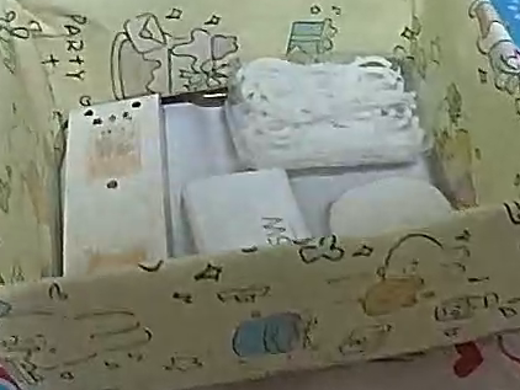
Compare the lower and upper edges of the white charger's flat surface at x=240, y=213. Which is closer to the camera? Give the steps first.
Normal (right, down, forward): x=0.01, y=-0.62, z=-0.78
Result: lower
